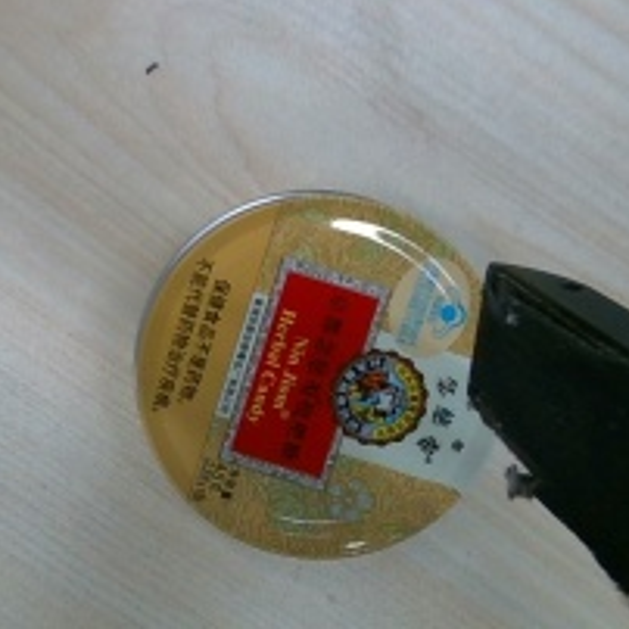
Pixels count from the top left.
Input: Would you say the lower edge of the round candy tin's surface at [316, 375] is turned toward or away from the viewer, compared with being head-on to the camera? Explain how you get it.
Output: Normal (right, down, forward): (0.21, 0.13, -0.97)
Result: Away.
